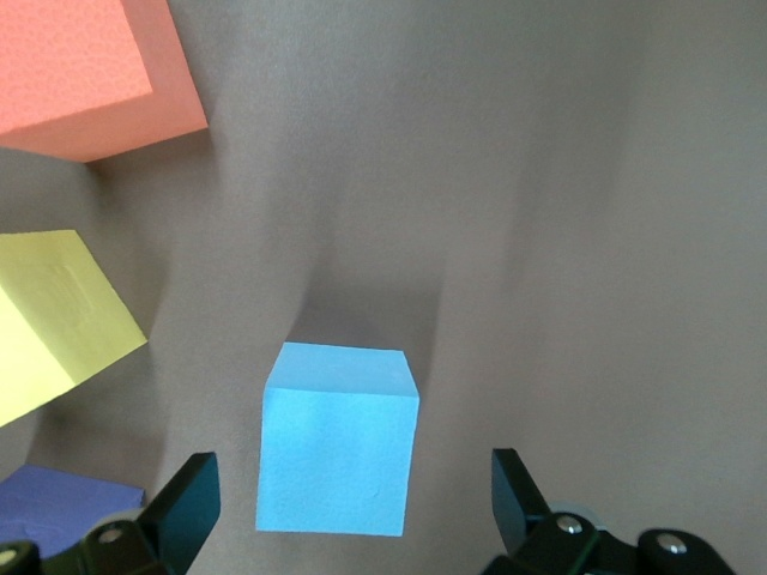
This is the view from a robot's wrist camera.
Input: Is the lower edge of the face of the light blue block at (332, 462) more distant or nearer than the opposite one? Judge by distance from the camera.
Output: more distant
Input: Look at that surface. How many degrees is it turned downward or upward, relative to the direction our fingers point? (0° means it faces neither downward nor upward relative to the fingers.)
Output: 2° down
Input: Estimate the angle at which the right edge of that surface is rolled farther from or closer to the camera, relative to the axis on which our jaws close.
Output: 3° farther
